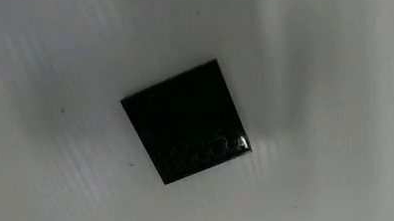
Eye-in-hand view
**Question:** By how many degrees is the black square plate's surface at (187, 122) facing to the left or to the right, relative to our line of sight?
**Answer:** left by 2 degrees

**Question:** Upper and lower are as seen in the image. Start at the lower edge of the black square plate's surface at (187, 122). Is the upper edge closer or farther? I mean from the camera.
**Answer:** closer

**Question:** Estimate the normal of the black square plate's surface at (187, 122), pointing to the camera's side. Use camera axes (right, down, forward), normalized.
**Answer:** (-0.01, 0.31, -0.95)

